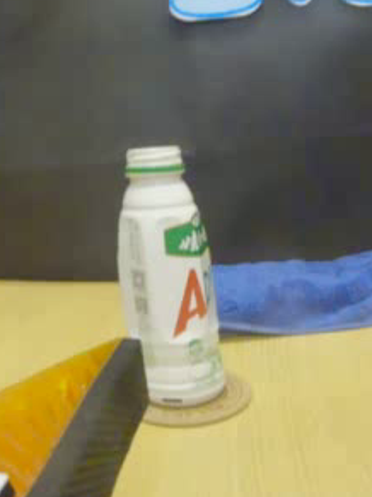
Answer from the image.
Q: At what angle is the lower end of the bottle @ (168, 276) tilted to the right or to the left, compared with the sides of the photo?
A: To the right by 9°.
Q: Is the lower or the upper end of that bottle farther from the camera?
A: The lower end.
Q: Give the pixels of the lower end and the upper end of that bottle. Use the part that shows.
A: (190, 405) and (151, 146)
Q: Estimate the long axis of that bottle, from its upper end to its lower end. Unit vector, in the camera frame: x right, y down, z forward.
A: x=0.11, y=0.97, z=0.23
